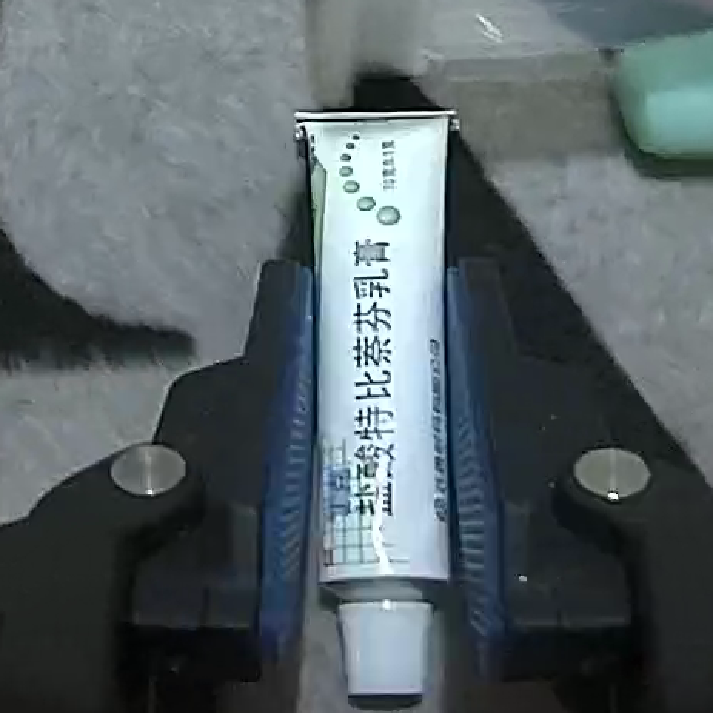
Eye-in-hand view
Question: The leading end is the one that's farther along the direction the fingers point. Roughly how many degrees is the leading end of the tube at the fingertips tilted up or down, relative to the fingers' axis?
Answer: 42 deg up.

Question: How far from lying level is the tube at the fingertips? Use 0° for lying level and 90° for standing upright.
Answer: 6 deg.

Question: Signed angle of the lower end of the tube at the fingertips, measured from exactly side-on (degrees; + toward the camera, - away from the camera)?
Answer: 12

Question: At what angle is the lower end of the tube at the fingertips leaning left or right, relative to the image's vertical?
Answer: 0 deg.

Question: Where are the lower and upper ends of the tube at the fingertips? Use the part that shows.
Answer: [384, 701] and [383, 112]

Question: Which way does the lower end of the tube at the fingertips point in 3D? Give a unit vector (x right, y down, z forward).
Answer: [-0.01, 0.97, -0.25]

